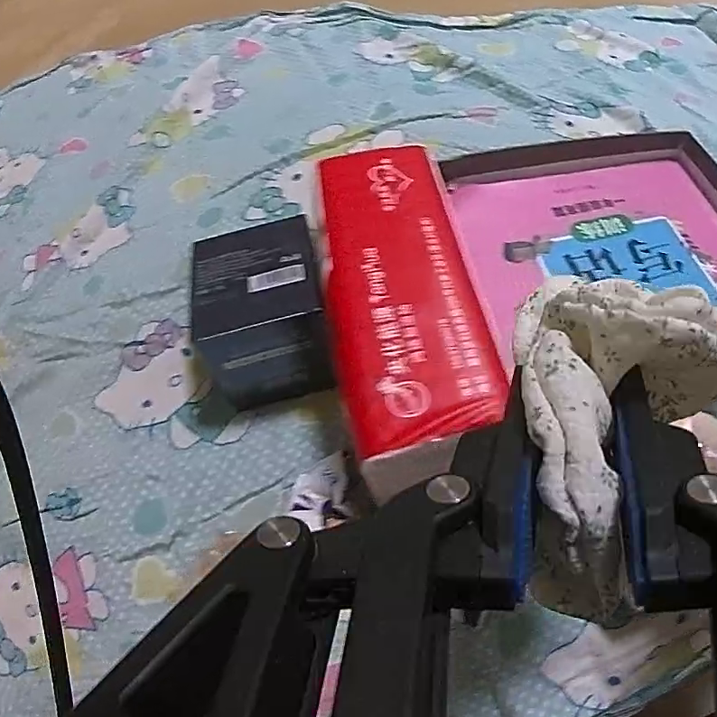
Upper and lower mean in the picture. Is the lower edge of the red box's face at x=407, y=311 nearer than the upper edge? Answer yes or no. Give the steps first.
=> Normal (right, down, forward): x=-0.14, y=-0.48, z=-0.86
Result: Yes
